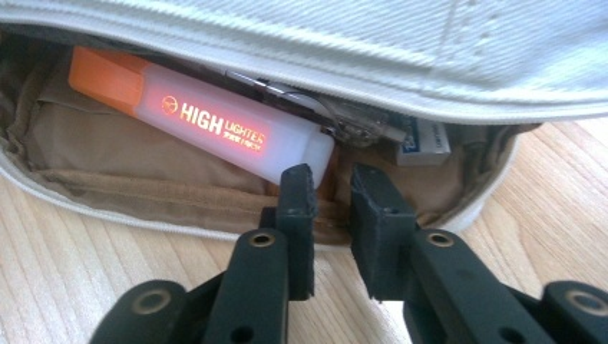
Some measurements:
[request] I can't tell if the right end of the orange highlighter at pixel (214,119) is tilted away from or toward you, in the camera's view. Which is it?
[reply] toward me
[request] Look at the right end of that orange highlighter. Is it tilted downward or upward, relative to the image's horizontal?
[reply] downward
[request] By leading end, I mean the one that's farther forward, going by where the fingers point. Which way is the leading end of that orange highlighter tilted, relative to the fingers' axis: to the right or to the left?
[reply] to the left
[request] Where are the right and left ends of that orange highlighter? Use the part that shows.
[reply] (326,164) and (69,61)
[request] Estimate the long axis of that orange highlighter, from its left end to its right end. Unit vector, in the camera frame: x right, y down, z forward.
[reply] (0.91, 0.38, -0.15)
